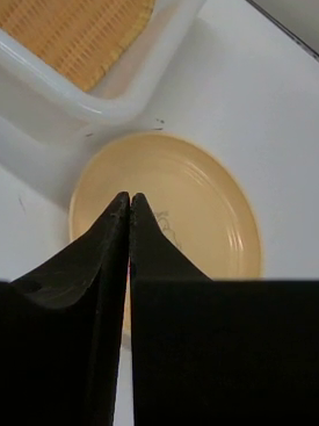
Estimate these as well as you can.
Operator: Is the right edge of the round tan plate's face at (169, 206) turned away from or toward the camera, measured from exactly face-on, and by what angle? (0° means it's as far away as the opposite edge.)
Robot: Away by 31 degrees
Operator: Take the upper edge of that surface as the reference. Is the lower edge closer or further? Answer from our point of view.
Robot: Closer
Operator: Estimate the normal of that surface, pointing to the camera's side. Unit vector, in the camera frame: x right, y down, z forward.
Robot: [0.48, -0.28, -0.83]
